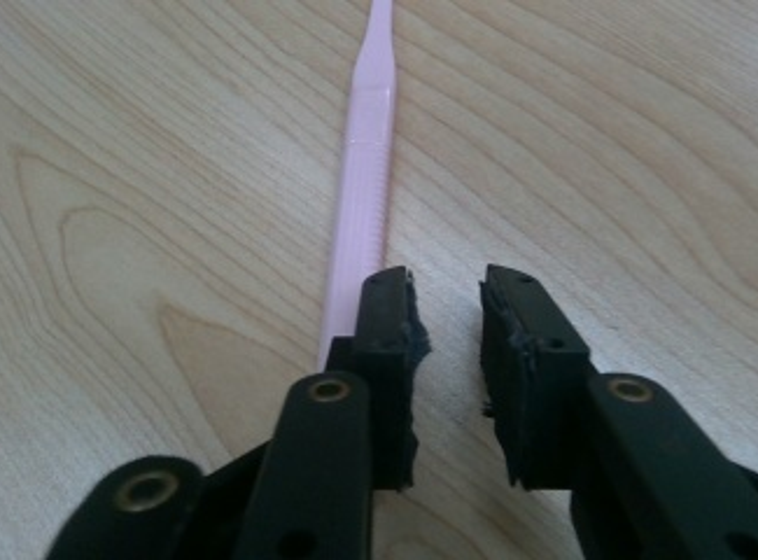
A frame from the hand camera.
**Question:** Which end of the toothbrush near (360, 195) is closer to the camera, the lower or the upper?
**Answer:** lower

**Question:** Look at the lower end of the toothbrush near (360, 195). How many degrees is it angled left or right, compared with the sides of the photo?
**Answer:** 8 degrees left

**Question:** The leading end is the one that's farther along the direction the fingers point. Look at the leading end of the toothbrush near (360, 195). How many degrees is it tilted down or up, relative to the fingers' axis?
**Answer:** 53 degrees up

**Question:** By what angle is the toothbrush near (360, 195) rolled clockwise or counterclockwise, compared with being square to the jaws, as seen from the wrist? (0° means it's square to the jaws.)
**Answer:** 7 degrees clockwise

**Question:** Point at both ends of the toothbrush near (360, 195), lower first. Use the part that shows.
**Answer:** (334, 371) and (388, 0)

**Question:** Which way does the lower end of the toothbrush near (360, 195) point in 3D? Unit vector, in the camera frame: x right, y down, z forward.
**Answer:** x=-0.11, y=0.94, z=-0.32

